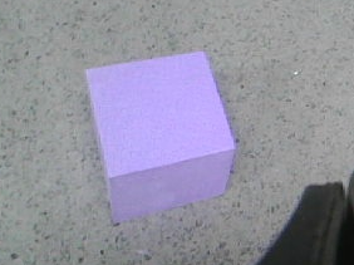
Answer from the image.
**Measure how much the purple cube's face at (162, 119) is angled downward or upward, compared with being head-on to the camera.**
upward by 29°

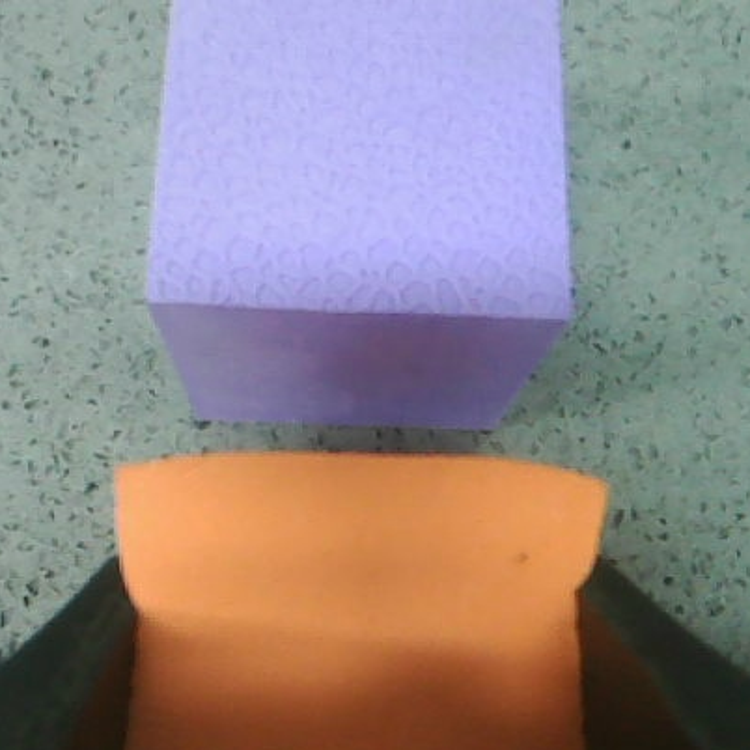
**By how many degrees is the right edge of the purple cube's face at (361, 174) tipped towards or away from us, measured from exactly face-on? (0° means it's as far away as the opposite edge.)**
away from us by 3°

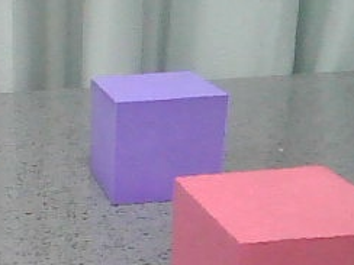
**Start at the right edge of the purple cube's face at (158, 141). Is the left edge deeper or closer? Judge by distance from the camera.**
closer

